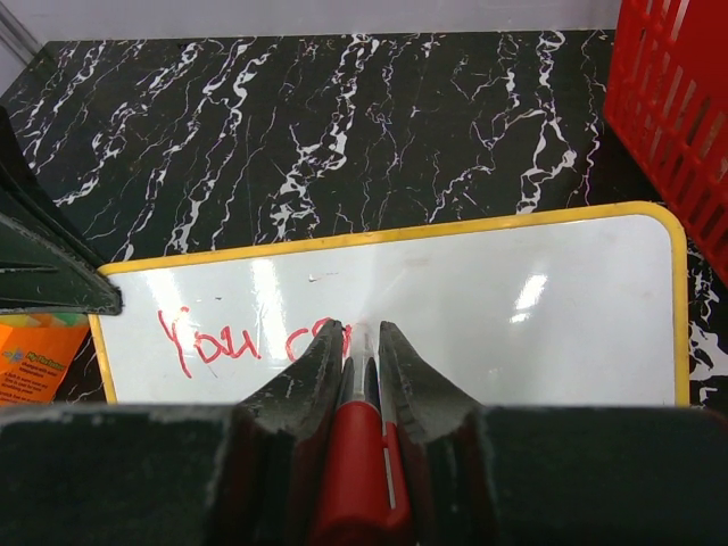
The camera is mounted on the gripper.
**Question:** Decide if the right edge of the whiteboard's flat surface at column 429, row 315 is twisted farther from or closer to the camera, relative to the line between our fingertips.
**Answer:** Closer.

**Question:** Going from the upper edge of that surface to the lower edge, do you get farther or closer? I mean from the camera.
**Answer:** Farther.

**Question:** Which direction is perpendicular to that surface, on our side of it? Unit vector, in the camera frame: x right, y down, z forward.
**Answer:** (-0.17, 0.10, -0.98)

